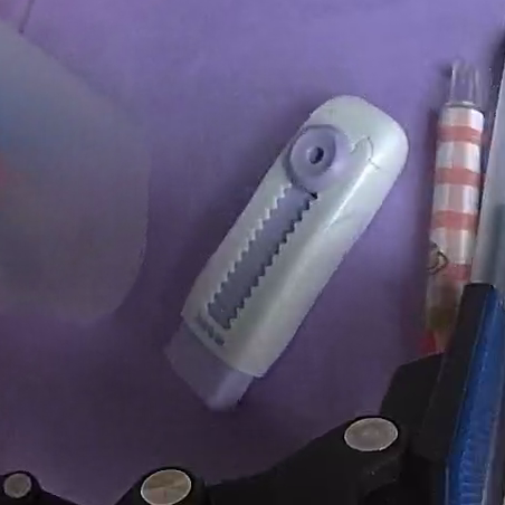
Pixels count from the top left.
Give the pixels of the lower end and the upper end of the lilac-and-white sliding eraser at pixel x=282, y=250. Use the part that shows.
x=194, y=397 and x=377, y=107
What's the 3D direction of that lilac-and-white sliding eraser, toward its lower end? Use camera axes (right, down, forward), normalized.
(-0.54, 0.82, 0.18)
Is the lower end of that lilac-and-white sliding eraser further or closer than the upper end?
further
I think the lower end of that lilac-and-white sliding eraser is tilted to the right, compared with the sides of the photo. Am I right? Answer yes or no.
no
